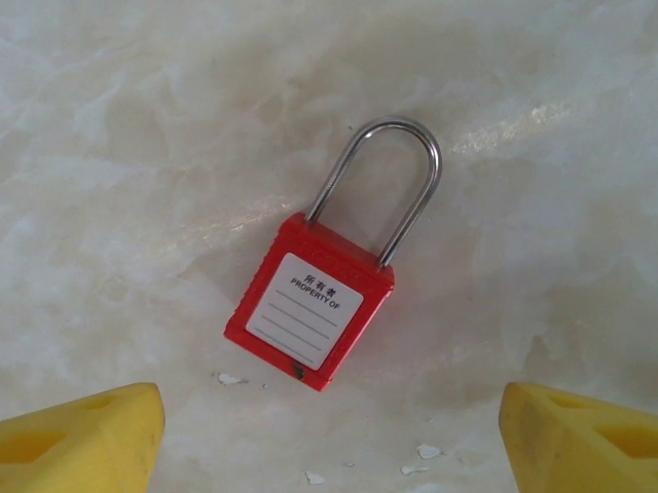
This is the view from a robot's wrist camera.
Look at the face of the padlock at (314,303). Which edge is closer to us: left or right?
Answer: Right
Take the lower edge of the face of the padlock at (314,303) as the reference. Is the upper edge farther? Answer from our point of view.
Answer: No
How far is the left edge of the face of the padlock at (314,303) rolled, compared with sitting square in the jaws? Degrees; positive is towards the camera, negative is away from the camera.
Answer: -7
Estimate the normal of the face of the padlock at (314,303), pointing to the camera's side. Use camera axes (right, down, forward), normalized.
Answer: [-0.13, 0.22, -0.97]
